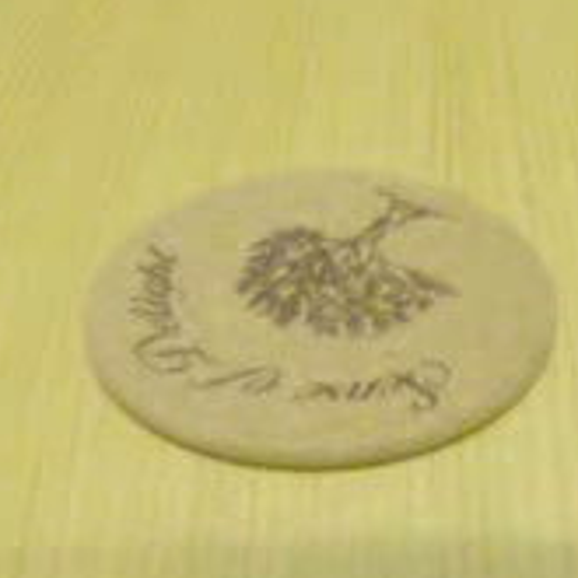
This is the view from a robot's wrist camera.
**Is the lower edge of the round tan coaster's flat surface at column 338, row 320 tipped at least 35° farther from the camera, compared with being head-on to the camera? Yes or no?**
no

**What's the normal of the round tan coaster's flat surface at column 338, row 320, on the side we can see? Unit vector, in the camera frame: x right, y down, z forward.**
(-0.02, -0.72, -0.70)

